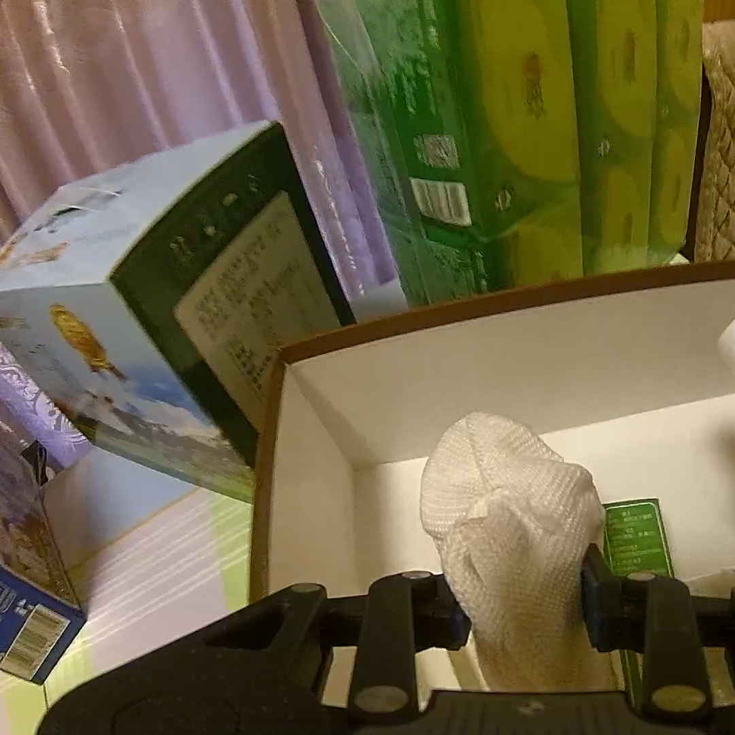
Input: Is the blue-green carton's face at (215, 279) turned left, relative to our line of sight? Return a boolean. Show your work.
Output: Normal (right, down, forward): x=0.85, y=0.13, z=-0.51
Result: False
